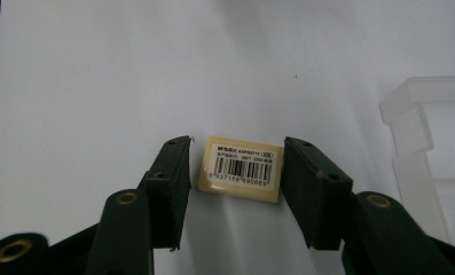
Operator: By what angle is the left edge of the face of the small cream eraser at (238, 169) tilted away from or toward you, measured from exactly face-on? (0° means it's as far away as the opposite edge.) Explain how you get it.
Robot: Normal (right, down, forward): [0.00, -0.27, -0.96]
Result: toward by 3 degrees
